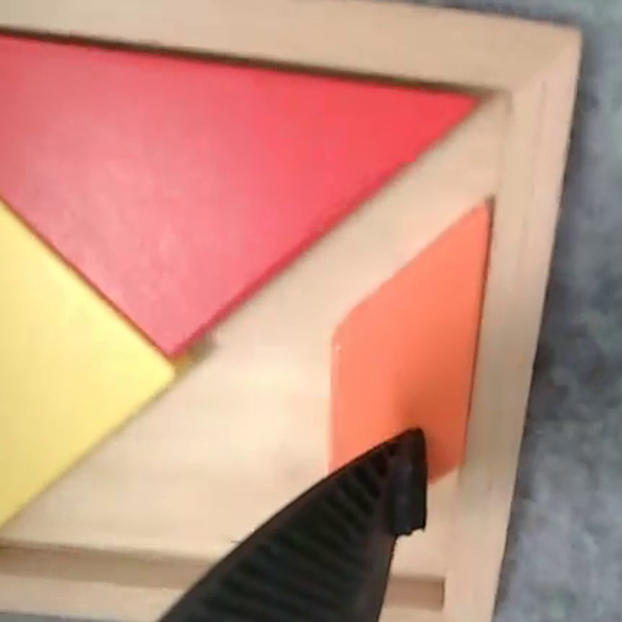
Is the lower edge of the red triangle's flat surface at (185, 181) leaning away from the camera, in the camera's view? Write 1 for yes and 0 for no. 1
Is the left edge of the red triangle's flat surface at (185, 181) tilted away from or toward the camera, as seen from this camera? Away.
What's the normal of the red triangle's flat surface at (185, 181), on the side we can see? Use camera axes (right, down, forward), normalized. (-0.24, 0.31, -0.92)
